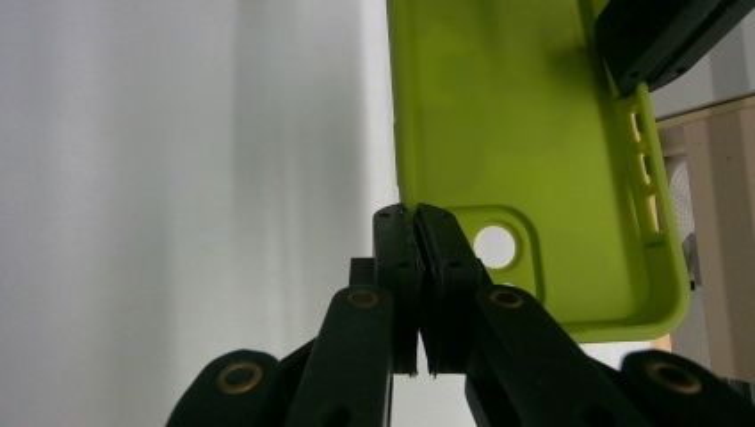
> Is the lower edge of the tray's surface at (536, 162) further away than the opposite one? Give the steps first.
Normal (right, down, forward): x=-0.02, y=-0.18, z=-0.98
Result: No.
